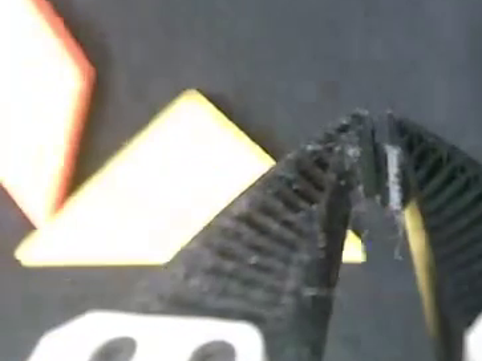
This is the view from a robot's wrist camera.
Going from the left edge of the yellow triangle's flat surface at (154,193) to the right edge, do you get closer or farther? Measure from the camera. Closer
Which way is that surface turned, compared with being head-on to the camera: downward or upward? Down
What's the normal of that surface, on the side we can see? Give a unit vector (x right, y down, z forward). (-0.15, 0.46, -0.88)
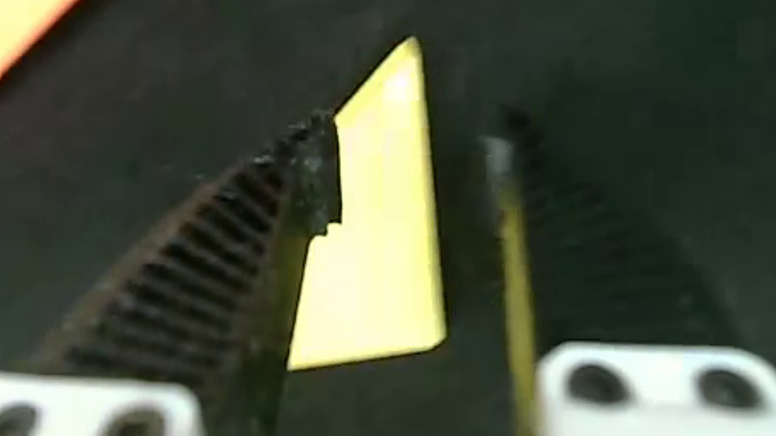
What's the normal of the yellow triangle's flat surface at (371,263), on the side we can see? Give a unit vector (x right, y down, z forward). (0.20, 0.57, -0.80)
